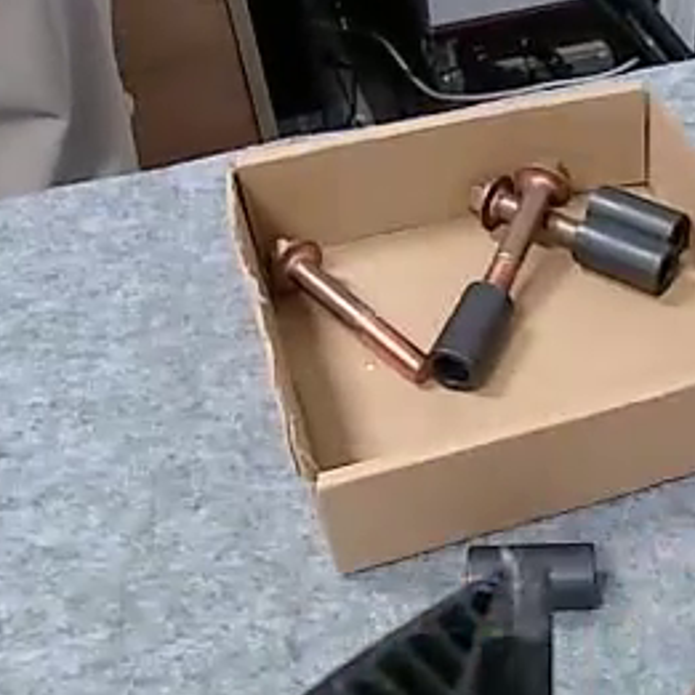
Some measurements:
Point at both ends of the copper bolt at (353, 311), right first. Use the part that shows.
(428, 375) and (275, 244)
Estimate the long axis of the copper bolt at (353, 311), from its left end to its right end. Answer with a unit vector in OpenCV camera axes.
(0.63, 0.57, -0.53)
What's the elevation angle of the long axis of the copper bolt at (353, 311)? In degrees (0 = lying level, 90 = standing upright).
13°
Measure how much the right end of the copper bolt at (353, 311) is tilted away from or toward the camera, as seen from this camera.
toward by 33°
